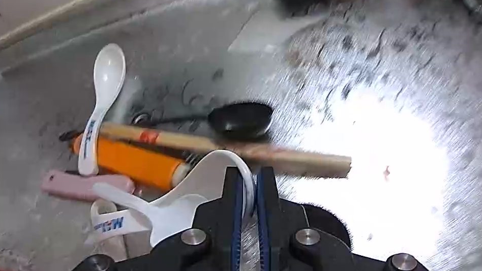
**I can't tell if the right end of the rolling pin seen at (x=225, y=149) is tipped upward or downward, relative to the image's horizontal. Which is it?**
down

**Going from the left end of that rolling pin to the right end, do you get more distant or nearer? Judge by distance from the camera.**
nearer

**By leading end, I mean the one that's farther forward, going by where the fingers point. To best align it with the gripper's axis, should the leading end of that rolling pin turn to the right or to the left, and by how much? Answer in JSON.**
{"turn": "right", "degrees": 73}

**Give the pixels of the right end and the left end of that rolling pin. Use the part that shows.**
(x=351, y=166) and (x=100, y=124)

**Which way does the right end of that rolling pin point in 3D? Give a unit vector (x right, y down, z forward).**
x=0.96, y=0.14, z=-0.26

